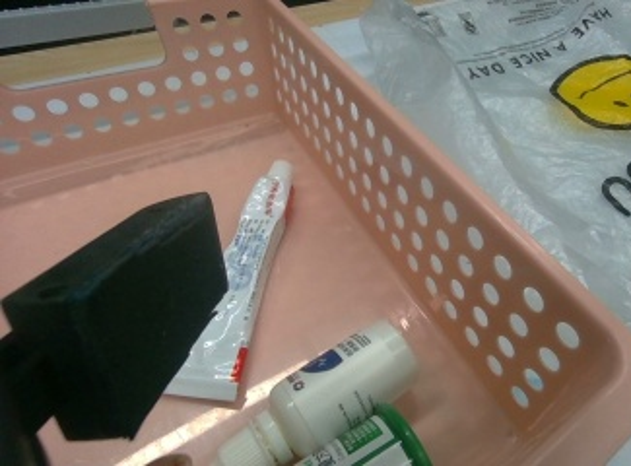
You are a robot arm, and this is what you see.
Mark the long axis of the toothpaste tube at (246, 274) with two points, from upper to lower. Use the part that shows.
(280, 160) and (209, 400)
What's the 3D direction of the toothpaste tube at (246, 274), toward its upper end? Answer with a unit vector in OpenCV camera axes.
x=0.17, y=-0.83, z=0.54
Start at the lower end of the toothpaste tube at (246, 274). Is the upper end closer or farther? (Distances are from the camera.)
Farther
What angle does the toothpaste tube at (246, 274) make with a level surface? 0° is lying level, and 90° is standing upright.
6 deg
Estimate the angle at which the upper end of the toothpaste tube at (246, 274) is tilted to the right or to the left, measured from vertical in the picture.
16 deg to the right
